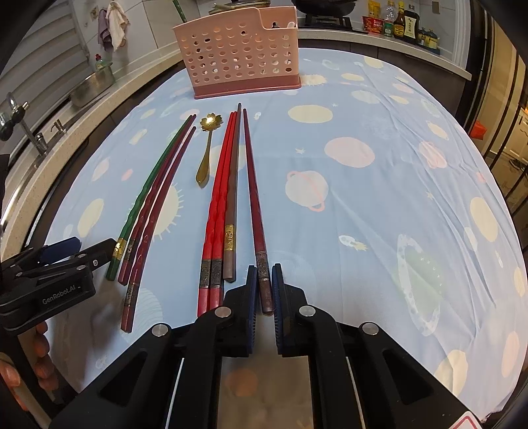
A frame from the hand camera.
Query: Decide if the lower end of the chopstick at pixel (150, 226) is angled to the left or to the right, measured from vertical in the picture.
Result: To the left.
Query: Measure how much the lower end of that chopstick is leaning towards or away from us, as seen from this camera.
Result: 31 degrees towards us.
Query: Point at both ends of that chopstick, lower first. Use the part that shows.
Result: (126, 332) and (195, 126)
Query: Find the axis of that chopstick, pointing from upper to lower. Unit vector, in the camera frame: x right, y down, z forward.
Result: (-0.05, 0.84, -0.55)
